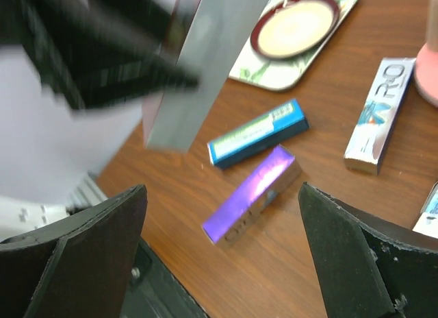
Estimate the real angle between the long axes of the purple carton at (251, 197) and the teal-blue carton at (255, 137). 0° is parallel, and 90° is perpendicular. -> 27°
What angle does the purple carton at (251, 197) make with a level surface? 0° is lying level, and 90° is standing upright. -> 2°
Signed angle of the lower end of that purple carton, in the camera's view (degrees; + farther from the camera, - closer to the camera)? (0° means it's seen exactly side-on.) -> 3
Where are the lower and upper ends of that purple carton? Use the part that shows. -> (212, 242) and (290, 153)
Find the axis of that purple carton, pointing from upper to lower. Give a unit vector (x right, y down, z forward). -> (-0.66, 0.75, 0.02)
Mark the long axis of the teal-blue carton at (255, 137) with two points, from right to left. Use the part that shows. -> (303, 112) and (210, 160)
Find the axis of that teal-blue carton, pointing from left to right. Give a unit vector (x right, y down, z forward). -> (0.85, -0.44, -0.29)
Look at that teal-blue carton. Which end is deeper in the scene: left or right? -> Left
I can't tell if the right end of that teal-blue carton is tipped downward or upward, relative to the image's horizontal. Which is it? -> Up
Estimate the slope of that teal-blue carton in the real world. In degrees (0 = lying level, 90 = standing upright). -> 0°
